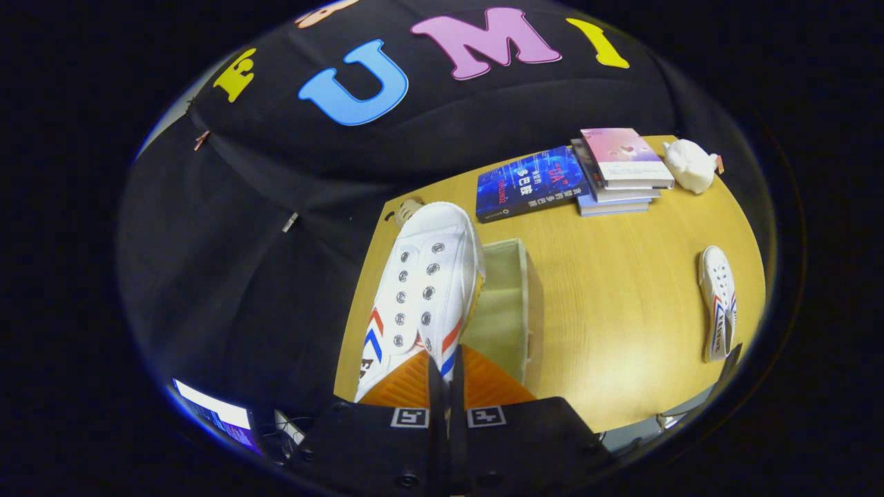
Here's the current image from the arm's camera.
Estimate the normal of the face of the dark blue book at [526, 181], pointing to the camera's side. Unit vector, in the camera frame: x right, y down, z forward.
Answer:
x=-0.61, y=-0.48, z=-0.62
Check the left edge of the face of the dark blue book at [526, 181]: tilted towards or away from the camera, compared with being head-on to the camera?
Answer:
Away from the camera.
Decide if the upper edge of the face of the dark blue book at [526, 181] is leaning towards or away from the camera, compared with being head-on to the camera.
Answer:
Away from the camera.
